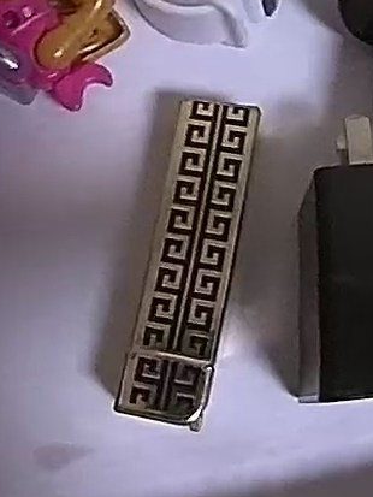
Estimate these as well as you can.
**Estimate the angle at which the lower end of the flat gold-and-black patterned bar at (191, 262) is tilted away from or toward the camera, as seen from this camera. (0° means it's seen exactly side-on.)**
Toward by 8°.

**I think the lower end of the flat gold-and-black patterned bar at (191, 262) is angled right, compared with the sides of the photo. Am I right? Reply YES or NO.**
NO

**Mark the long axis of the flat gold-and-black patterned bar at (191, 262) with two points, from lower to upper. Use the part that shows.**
(154, 423) and (224, 101)

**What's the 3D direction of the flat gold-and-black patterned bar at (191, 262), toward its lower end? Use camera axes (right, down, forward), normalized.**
x=-0.20, y=0.97, z=-0.15

